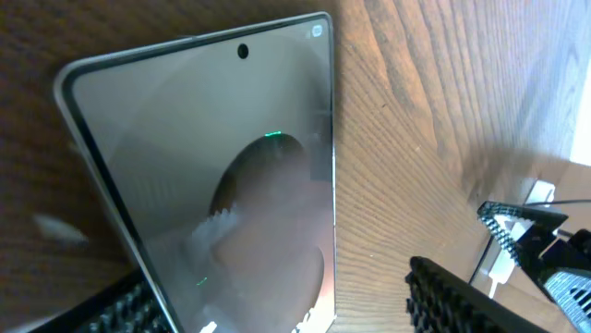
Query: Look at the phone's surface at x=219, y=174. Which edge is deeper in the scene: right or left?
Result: the right edge
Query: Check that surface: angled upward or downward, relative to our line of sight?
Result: downward
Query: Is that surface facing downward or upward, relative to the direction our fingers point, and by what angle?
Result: 1° upward
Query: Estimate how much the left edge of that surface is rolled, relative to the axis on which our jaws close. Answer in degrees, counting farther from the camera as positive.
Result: -42
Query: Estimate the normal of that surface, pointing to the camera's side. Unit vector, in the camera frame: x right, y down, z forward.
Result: x=0.66, y=0.32, z=-0.68
